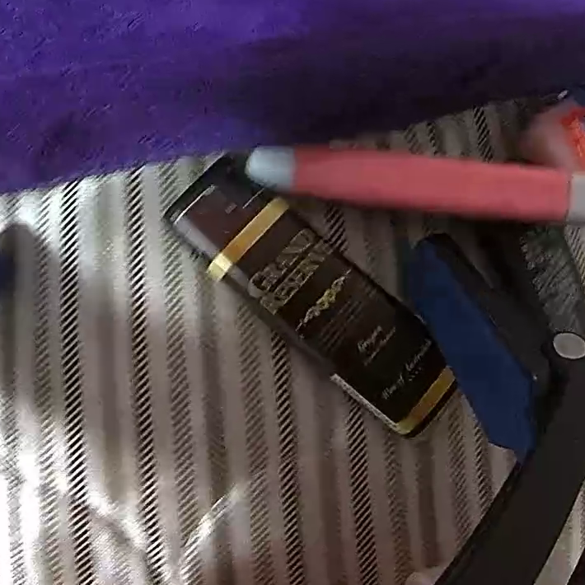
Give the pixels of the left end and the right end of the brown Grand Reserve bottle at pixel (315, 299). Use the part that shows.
(189, 186) and (444, 406)
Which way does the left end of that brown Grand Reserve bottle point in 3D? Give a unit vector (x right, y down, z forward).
x=-0.74, y=-0.67, z=-0.06
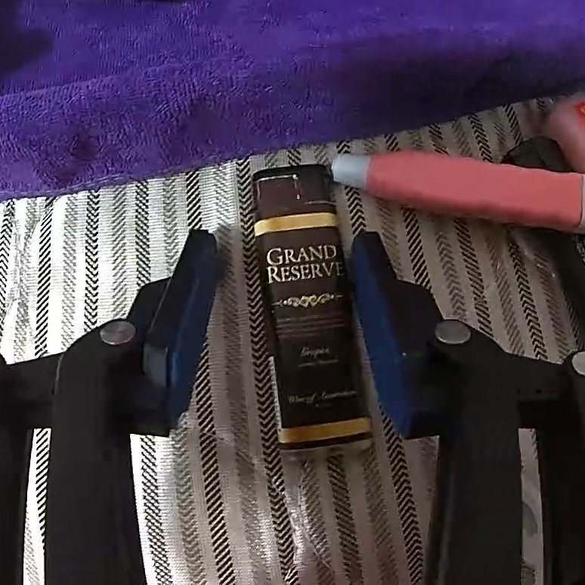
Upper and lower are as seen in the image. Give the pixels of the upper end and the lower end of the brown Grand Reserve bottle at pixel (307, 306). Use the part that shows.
(282, 166) and (333, 445)
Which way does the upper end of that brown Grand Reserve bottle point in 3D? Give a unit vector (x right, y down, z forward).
x=-0.17, y=-0.97, z=0.18
